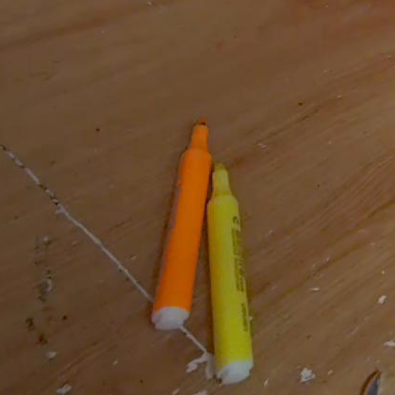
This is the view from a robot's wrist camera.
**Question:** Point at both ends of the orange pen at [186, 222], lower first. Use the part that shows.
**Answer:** [168, 329] and [203, 122]

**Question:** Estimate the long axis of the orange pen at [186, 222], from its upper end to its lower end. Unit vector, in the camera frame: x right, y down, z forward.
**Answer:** [-0.08, 0.83, -0.55]

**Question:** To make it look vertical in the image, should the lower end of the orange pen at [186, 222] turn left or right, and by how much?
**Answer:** turn it 10° right

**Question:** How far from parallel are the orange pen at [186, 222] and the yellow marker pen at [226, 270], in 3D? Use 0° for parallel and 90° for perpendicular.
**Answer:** 9°

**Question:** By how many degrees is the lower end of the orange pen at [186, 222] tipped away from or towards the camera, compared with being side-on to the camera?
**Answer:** 32° towards

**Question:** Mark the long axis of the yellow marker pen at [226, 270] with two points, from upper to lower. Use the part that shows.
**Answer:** [218, 164] and [235, 382]

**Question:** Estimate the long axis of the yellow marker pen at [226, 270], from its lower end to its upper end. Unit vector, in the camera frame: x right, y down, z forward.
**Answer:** [-0.08, -0.82, 0.57]

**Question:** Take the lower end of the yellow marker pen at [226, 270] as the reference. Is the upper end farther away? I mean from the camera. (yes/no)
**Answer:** yes

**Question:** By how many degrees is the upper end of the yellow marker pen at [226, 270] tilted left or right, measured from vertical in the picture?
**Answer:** 4° left

